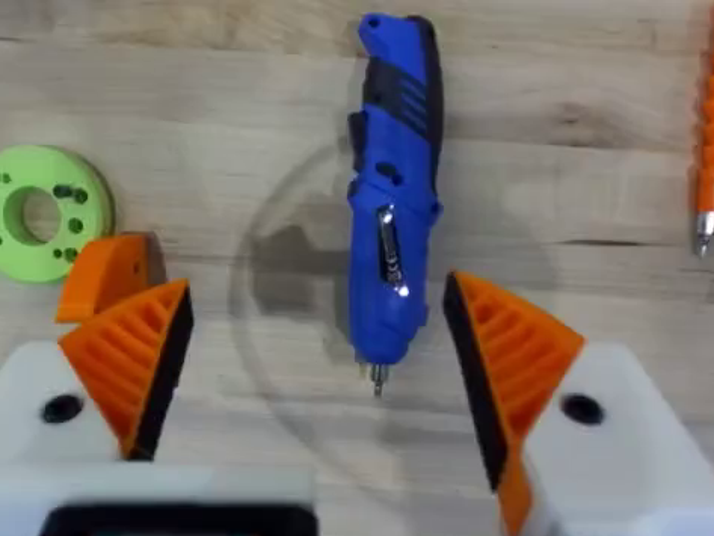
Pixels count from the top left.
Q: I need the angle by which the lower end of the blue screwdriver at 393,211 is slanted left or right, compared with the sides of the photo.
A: Left by 4°
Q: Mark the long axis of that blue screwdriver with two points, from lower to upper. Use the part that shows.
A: 380,396 and 406,13
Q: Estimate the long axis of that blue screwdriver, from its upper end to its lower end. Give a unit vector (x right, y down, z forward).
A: (-0.07, 1.00, 0.07)
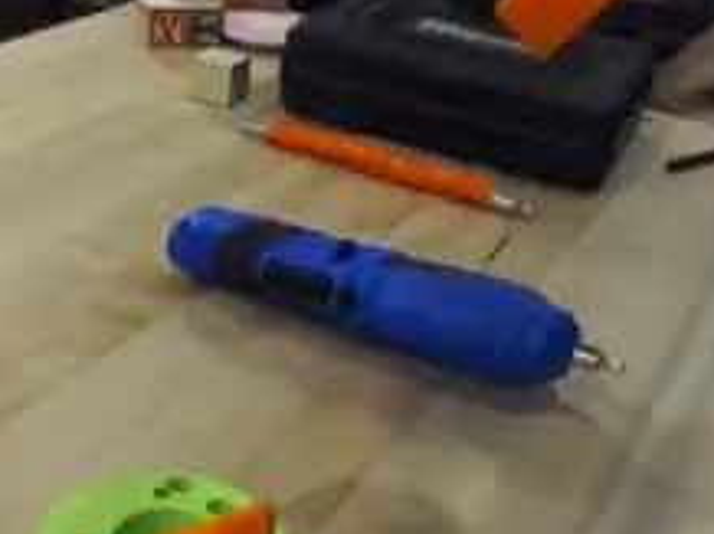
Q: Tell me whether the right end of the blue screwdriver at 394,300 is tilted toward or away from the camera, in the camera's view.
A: Toward
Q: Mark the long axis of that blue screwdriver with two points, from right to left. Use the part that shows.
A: 623,369 and 170,232
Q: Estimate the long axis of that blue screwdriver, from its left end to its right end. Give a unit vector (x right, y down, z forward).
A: (0.91, 0.27, -0.32)
